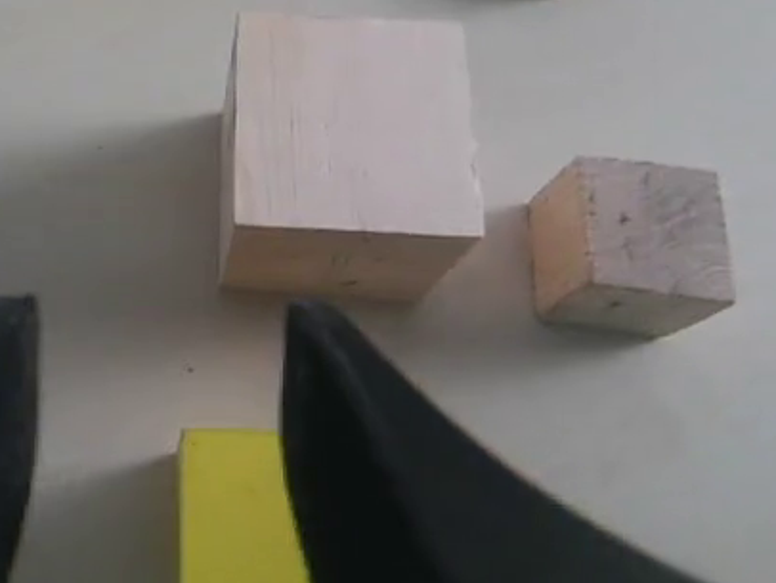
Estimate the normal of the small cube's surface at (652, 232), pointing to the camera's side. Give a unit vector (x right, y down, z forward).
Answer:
x=0.24, y=-0.29, z=-0.93
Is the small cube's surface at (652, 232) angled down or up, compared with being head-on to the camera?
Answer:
Up
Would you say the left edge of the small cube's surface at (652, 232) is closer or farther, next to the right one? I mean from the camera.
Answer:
Closer
